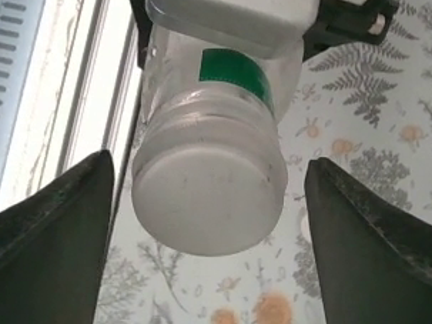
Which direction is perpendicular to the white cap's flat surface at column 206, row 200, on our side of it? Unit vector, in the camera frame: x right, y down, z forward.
(0.00, 0.52, -0.85)
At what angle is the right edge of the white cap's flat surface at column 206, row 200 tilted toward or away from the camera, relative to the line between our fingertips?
0 deg
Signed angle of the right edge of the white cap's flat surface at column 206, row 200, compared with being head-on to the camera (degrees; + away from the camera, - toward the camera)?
-1
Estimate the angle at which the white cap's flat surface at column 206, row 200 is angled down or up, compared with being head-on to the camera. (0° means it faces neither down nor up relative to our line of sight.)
down by 35 deg
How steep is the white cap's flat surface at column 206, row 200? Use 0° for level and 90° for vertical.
30 deg
